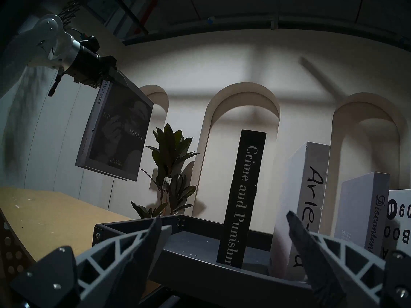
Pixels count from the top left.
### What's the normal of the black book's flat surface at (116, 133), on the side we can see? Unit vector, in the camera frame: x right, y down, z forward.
(0.92, 0.01, -0.39)

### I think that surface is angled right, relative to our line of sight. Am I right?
Yes.

